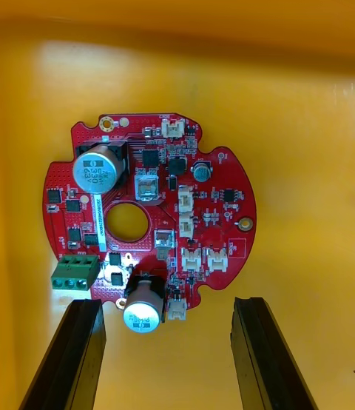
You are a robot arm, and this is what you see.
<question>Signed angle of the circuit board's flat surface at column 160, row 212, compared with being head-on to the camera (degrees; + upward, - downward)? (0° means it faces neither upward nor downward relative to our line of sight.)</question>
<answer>-24</answer>
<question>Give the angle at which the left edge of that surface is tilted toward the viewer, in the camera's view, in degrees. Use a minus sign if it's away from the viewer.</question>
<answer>-5</answer>
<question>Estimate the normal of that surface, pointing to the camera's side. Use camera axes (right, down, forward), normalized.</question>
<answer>[-0.03, 0.38, -0.92]</answer>
